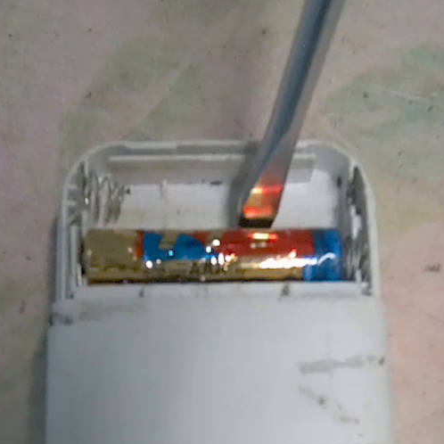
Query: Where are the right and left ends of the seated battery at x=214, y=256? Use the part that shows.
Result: x=346, y=252 and x=82, y=260
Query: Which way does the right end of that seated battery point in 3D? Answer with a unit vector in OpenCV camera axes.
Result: (1.00, -0.03, 0.03)
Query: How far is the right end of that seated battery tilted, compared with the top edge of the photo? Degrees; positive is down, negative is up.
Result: -2
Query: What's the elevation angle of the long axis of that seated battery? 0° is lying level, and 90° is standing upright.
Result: 10 deg
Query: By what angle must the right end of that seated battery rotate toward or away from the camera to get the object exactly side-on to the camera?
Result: turn it toward the camera by 1 deg
